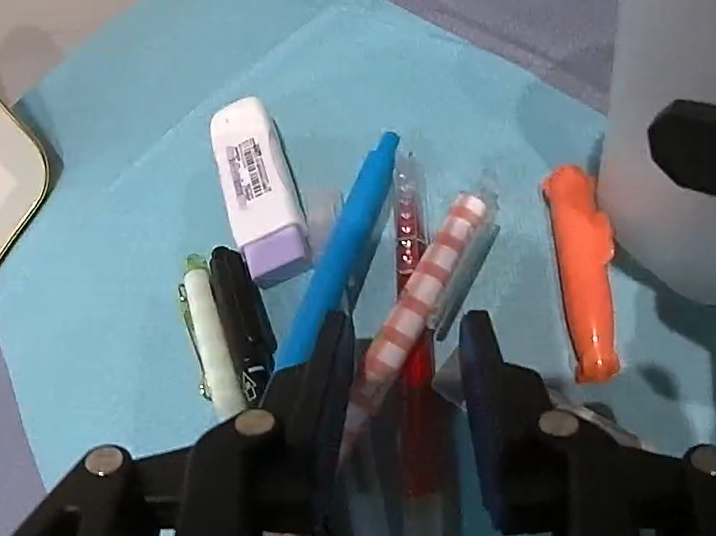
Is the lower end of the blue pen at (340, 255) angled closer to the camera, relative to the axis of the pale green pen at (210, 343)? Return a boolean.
false
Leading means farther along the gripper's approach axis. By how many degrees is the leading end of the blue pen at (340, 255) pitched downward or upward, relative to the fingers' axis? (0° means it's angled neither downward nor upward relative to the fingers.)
42 deg upward
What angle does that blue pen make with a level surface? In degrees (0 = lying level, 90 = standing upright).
2 deg
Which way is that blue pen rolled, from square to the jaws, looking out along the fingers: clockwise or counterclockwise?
clockwise
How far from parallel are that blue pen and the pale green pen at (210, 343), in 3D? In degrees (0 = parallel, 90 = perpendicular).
46 deg
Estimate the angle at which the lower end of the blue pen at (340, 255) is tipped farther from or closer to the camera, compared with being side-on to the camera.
23 deg closer to the camera
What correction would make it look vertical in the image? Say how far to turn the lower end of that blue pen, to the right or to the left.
turn it 25 deg to the right
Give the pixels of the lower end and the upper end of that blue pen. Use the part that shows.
(286, 376) and (397, 134)
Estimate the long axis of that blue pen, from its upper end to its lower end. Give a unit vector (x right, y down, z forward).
(-0.37, 0.85, -0.36)
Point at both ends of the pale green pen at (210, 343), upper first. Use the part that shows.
(191, 268) and (233, 417)
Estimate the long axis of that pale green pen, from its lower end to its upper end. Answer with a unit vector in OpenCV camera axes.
(-0.38, -0.76, 0.53)
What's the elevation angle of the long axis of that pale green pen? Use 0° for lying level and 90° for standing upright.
0 deg
